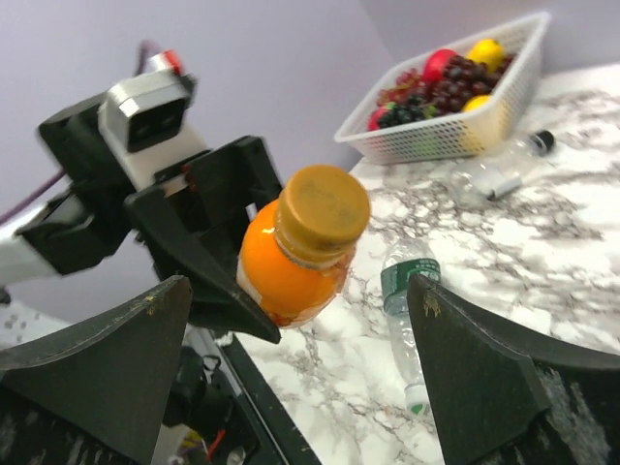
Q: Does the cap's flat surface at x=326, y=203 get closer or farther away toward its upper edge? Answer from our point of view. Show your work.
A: Normal (right, down, forward): [0.22, -0.50, -0.84]
Result: Farther away
